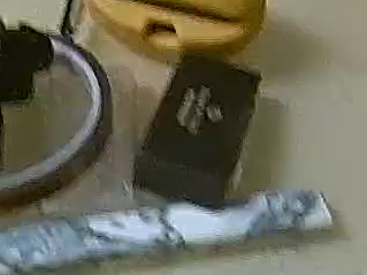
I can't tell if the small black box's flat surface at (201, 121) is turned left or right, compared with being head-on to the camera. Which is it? Right.
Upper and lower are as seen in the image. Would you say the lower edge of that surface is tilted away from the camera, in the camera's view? No.
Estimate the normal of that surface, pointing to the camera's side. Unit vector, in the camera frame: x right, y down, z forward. [0.12, -0.73, -0.67]
